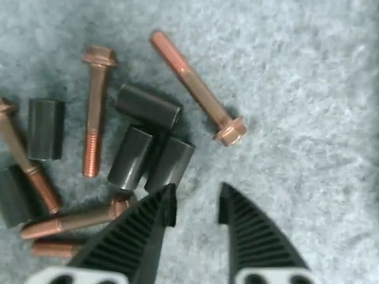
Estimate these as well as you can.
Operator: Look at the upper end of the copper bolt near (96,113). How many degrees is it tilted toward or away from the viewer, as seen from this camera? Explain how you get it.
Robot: Ends: upper (102,46); lower (90,177)
Axis, lower to upper (right, down, forward): x=0.13, y=-0.99, z=-0.11
Result: Toward the viewer by 3 deg
